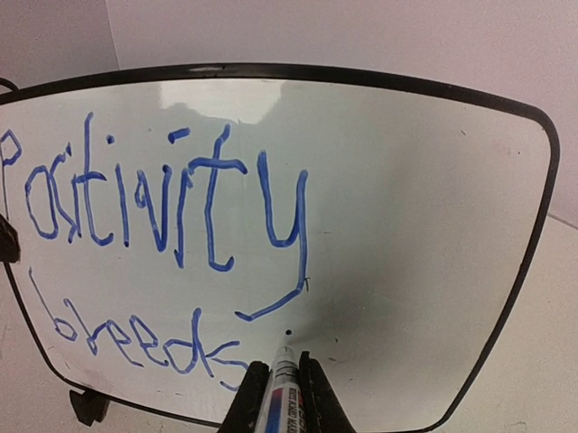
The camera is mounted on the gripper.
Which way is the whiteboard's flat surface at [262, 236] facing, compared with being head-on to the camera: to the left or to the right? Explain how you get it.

Normal (right, down, forward): x=-0.07, y=0.35, z=-0.93
Result: to the left

